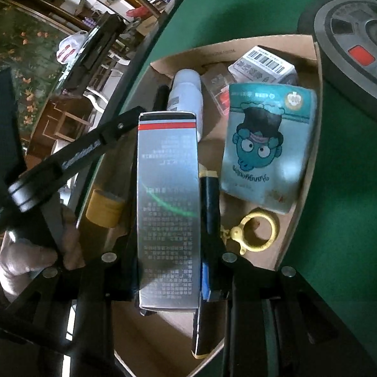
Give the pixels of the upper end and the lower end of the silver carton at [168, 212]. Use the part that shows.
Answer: [165, 111] and [172, 311]
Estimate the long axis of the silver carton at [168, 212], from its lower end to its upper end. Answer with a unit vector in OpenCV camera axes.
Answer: x=-0.06, y=-0.99, z=0.16
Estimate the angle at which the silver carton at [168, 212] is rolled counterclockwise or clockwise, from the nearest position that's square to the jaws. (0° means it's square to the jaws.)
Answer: 3° CCW
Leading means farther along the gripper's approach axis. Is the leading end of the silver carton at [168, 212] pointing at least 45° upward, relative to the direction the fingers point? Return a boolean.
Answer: true
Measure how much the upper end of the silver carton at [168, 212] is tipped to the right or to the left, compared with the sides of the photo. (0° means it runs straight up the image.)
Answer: 2° left
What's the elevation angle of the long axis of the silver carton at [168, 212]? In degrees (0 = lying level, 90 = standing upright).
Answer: 9°
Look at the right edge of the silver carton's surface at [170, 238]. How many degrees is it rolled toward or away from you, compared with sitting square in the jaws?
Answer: 2° toward
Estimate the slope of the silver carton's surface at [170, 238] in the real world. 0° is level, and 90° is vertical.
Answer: 40°
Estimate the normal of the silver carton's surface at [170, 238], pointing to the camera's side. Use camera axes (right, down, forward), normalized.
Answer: x=0.06, y=-0.18, z=-0.98
